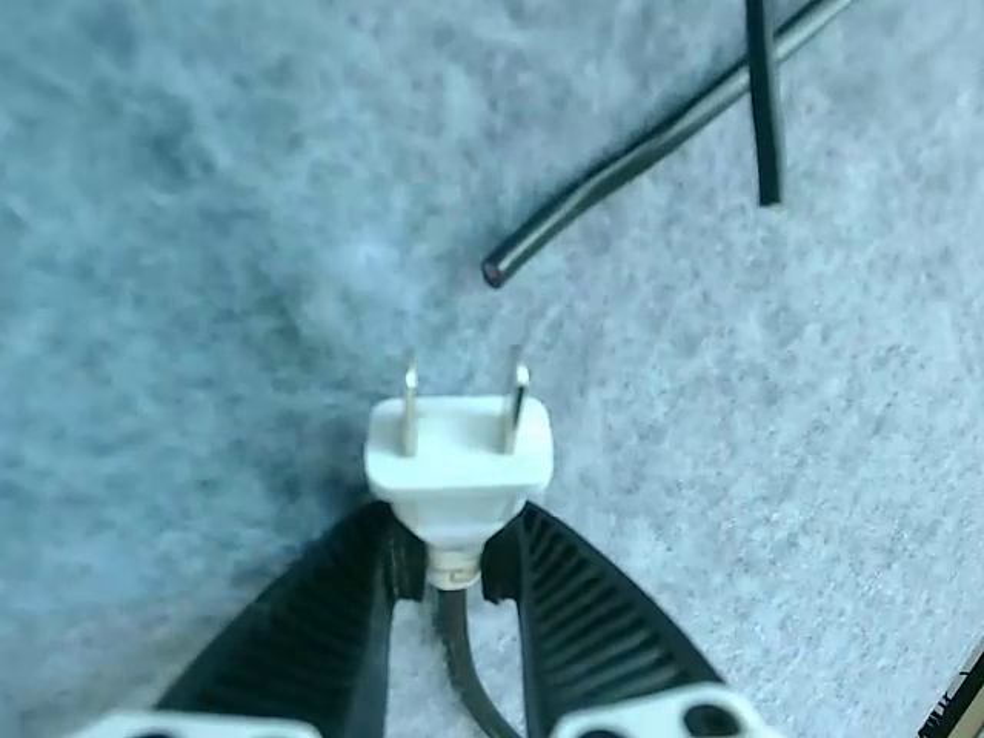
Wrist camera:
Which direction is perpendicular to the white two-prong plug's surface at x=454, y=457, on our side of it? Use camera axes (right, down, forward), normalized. (0.02, -0.45, -0.89)
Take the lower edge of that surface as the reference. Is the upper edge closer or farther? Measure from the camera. Farther
